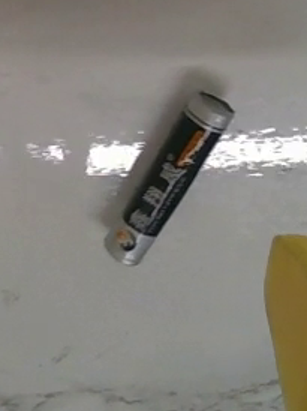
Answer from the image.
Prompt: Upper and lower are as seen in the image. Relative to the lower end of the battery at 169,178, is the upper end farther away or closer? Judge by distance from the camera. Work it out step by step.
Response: Ends: upper 218,97; lower 118,260
Axis, lower to upper (right, down, forward): [0.47, -0.75, -0.47]
Result: closer

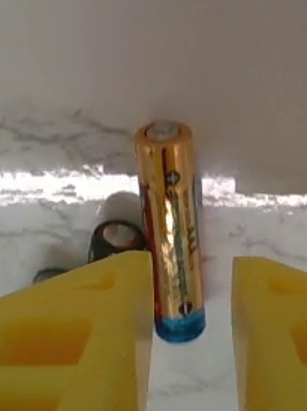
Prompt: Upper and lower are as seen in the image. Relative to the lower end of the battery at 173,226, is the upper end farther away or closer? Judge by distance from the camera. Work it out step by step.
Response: Ends: upper 165,121; lower 182,341
Axis, lower to upper (right, down, forward): [-0.08, -0.86, -0.50]
Result: closer

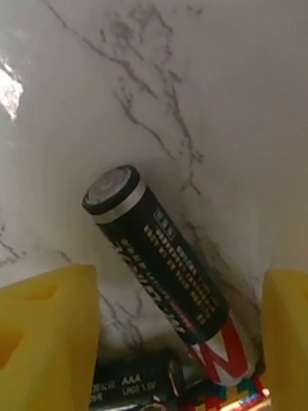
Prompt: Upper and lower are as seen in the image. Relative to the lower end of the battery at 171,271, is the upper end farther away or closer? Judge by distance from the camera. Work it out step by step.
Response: Ends: upper 103,174; lower 246,378
Axis, lower to upper (right, down, forward): [-0.50, -0.72, -0.48]
Result: closer

